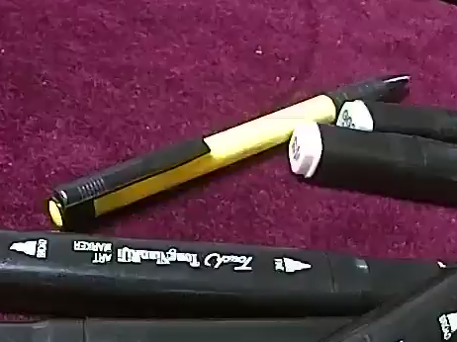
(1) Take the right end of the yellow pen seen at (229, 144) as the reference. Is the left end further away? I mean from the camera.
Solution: no
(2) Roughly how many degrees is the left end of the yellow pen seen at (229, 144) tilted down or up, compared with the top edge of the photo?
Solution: 22 degrees down
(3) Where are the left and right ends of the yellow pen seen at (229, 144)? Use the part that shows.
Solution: (50, 216) and (406, 74)
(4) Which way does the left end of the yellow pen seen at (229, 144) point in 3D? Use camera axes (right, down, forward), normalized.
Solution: (-0.76, 0.32, -0.56)
